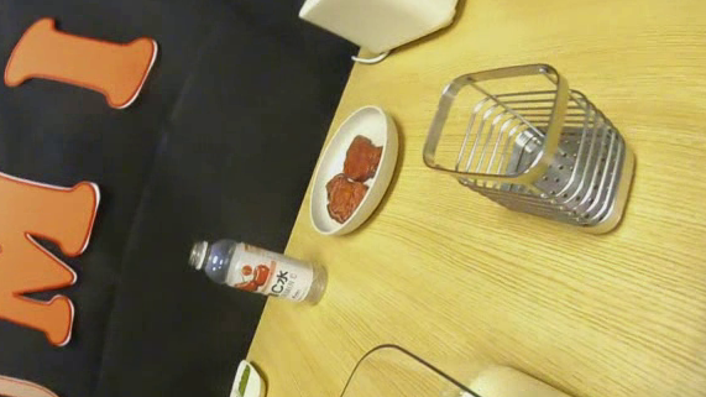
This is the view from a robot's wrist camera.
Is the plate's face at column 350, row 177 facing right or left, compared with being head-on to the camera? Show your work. Normal (right, down, forward): x=-0.83, y=-0.31, z=-0.46
Result: Left.
